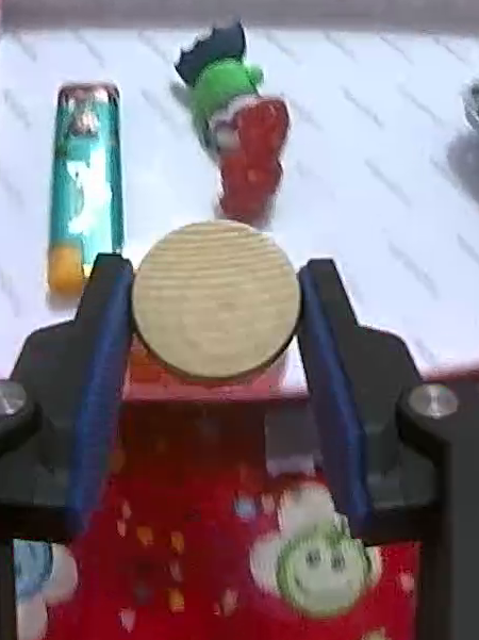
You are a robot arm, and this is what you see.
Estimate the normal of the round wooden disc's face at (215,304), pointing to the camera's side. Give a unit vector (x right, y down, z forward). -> x=0.04, y=-0.26, z=-0.97
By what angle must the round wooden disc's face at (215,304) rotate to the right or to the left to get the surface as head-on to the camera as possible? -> 0 degrees
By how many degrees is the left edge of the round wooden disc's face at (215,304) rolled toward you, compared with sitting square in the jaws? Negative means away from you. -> -1
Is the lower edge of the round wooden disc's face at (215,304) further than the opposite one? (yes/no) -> no
